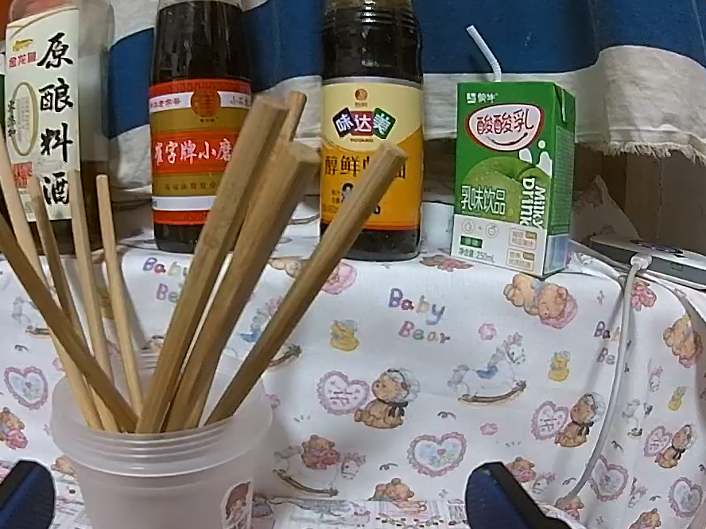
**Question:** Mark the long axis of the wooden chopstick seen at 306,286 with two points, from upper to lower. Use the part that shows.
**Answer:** 397,146 and 213,427

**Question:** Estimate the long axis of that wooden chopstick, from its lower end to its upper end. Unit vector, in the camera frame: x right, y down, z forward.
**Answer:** x=0.52, y=-0.74, z=-0.43

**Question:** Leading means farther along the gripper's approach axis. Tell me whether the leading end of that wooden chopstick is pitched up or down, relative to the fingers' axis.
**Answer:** Down.

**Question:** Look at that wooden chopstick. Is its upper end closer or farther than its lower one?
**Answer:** Closer.

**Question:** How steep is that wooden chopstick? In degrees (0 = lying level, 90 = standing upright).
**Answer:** 56 degrees.

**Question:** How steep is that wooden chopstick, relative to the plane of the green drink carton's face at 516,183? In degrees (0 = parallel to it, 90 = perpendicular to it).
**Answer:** 7 degrees.

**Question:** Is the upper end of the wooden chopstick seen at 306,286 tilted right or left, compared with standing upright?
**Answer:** Right.

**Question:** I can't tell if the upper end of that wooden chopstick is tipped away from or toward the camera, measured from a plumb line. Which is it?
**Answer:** Toward the camera.

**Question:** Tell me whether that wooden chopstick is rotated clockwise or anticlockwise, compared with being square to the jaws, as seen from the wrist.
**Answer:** Clockwise.

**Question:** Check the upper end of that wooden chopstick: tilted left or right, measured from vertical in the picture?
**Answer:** Right.

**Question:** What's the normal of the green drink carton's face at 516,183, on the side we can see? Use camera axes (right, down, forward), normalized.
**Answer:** x=-0.69, y=0.09, z=-0.72

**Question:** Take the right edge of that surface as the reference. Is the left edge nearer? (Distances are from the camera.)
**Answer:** No.

